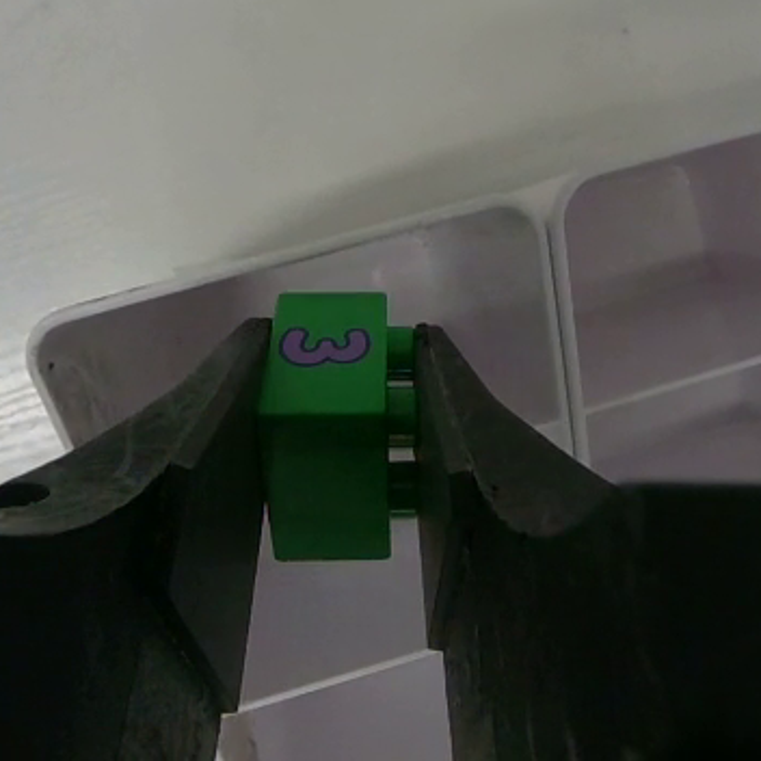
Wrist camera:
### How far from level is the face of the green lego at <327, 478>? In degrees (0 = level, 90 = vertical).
28°

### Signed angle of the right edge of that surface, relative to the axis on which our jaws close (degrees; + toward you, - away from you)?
0

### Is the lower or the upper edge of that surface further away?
the lower edge

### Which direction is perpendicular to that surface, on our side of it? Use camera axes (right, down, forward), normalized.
[-0.01, 0.59, -0.80]

